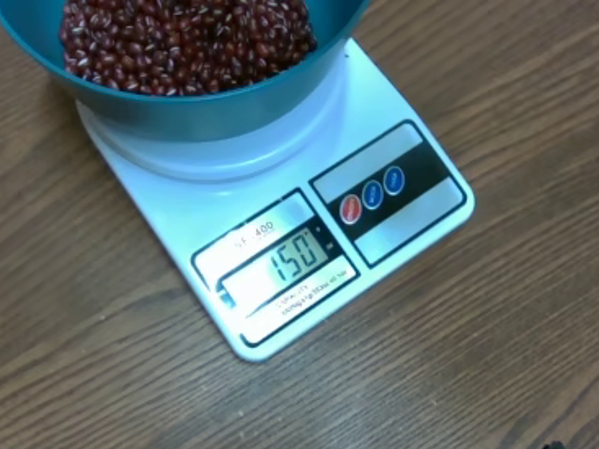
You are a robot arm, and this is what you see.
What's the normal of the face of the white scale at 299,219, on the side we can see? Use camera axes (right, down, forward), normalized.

(0.12, -0.29, -0.95)

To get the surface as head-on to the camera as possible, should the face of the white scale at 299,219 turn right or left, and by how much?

Turn it 7° left

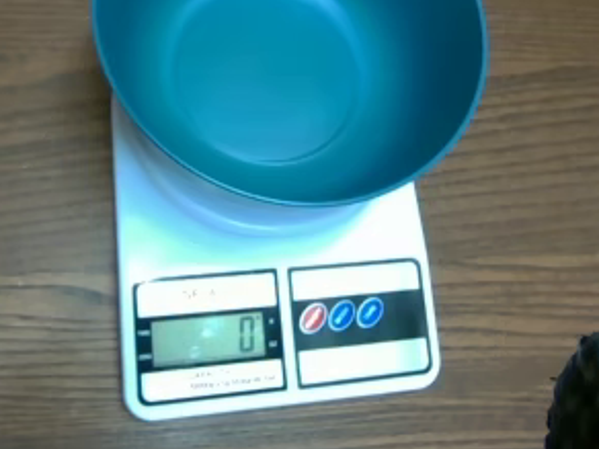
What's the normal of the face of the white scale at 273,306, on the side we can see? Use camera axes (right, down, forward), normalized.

(0.26, -0.12, -0.96)

